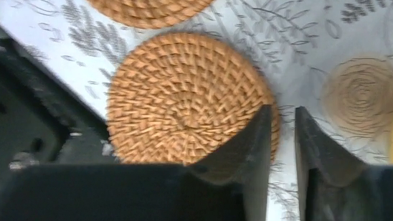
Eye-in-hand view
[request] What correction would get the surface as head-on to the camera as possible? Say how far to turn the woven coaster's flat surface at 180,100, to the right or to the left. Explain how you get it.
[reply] Normal (right, down, forward): x=-0.46, y=0.28, z=-0.84
Result: turn it right by 32 degrees
